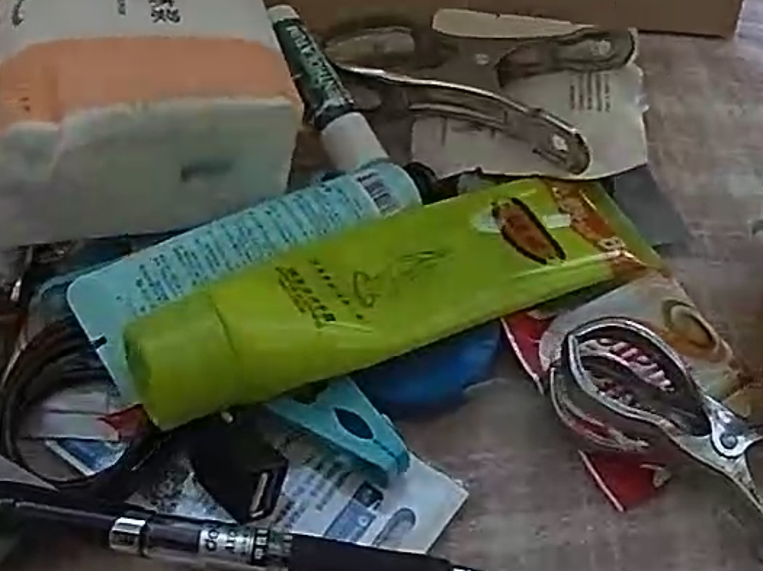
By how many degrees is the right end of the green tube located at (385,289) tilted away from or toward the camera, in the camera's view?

Away by 36°

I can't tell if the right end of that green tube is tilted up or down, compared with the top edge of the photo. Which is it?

Up

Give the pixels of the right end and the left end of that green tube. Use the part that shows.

(644,208) and (134,388)

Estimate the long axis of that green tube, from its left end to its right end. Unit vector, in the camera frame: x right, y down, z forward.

[0.80, -0.27, 0.53]

